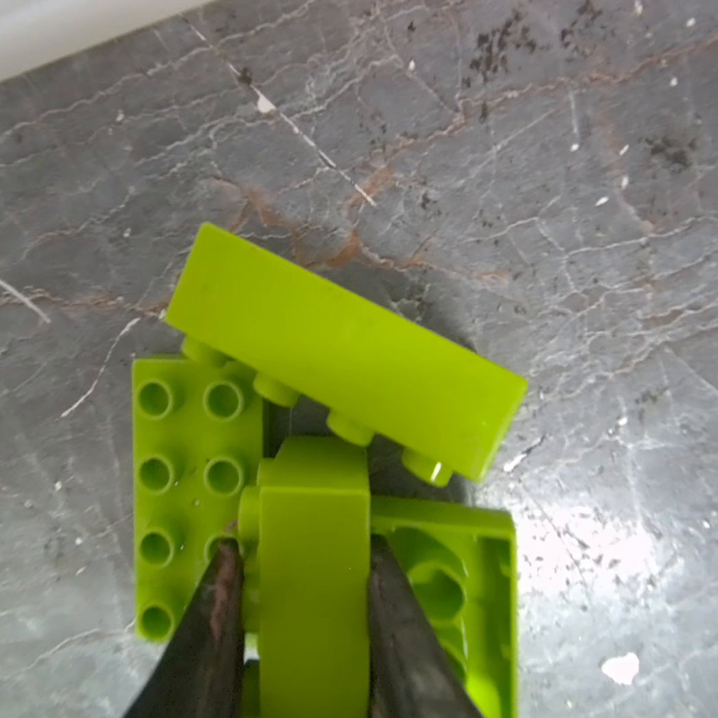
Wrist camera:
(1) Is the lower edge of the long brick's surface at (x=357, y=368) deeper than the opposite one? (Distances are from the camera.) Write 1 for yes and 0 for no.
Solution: 1
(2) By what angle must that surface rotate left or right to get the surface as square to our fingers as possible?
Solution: turn it right by 8°
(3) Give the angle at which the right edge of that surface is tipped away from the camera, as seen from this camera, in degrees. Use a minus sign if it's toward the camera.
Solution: 0
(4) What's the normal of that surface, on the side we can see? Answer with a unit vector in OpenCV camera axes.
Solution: (0.01, 0.13, -0.99)
